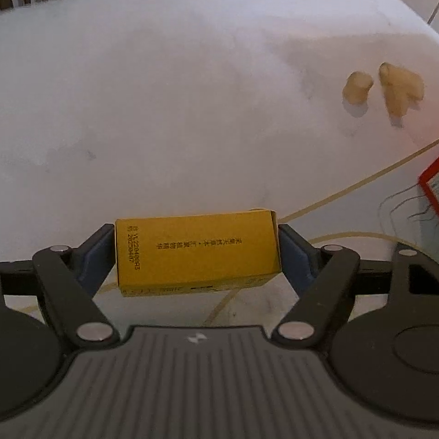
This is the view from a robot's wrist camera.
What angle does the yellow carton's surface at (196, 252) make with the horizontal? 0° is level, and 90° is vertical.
7 deg
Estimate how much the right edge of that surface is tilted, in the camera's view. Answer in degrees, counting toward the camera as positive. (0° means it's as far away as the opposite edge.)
-6
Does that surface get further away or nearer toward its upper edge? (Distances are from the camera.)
Further away
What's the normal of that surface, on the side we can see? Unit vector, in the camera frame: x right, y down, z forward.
x=0.16, y=-0.27, z=-0.95
